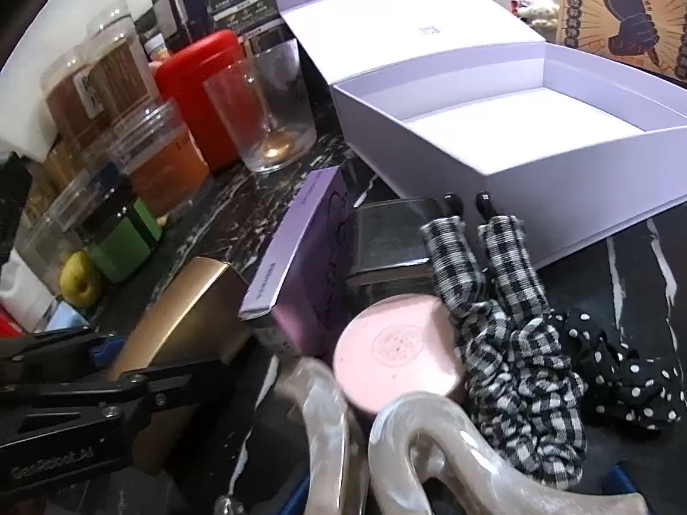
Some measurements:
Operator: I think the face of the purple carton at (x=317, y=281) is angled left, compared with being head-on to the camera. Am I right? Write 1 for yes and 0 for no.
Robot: 0
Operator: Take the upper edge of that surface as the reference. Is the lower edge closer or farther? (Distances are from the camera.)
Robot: closer
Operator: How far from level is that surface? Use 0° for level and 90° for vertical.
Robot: 84 deg
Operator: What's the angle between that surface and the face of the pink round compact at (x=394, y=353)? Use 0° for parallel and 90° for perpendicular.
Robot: 85 deg
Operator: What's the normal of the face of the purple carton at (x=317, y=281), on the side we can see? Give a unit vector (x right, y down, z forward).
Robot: (0.88, -0.16, -0.45)
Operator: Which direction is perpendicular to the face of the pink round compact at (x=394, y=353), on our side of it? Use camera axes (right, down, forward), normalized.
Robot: (-0.35, -0.70, -0.62)
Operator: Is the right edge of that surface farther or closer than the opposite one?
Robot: closer
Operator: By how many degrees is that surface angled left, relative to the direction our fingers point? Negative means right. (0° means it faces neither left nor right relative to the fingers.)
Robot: 8
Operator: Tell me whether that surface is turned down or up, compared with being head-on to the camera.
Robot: up
